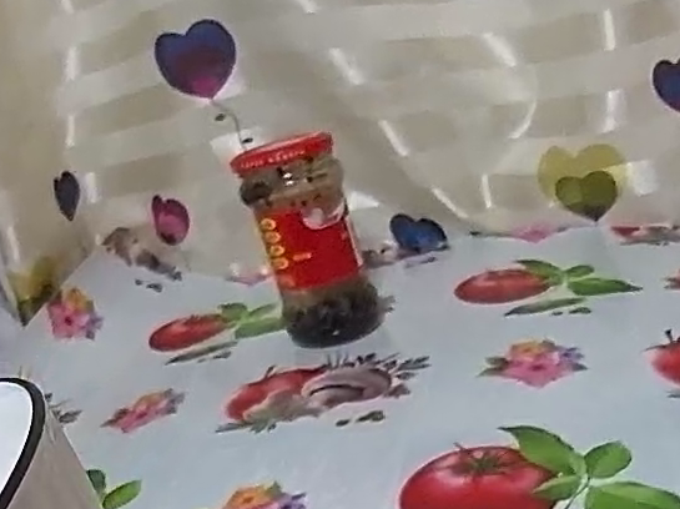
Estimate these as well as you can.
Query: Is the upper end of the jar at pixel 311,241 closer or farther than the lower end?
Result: Closer
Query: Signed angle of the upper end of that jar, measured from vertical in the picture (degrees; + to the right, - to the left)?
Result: -15
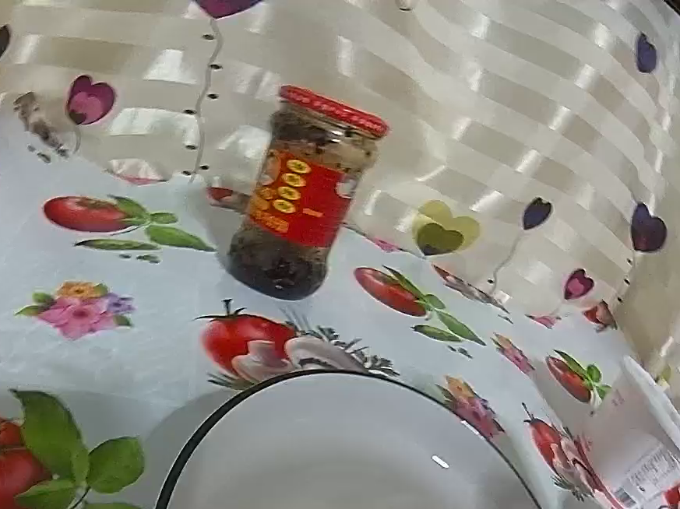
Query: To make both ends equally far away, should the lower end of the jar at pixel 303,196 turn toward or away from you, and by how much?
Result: Turn it 15° toward me
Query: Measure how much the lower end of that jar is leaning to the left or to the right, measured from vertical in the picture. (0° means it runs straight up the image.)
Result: 22° left
